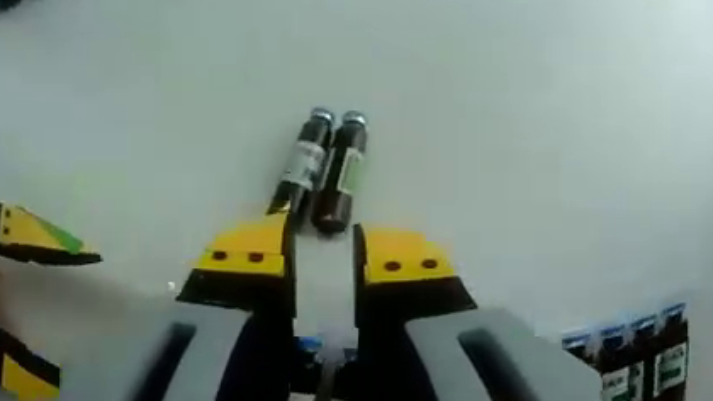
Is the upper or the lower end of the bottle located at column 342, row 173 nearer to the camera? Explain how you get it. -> Ends: upper column 357, row 112; lower column 327, row 234
Axis, lower to upper (right, down, forward): x=0.20, y=-0.92, z=0.34
Result: The lower end
